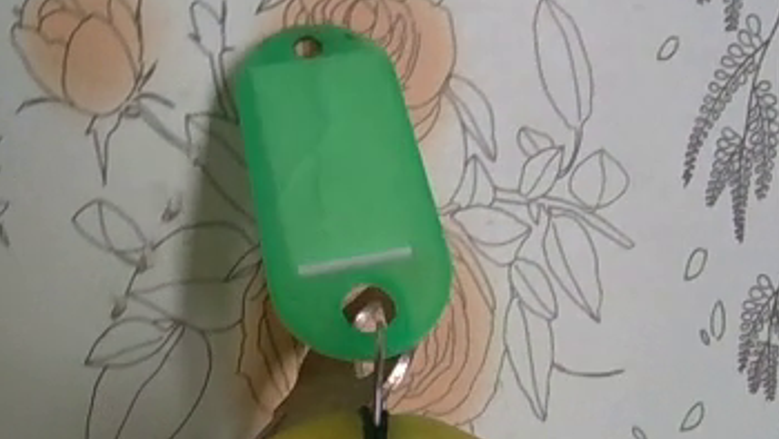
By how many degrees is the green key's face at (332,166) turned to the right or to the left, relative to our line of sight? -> 0°
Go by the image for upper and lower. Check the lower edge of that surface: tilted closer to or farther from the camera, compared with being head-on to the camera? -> closer
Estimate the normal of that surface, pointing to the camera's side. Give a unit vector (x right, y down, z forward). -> [0.06, -0.23, -0.97]
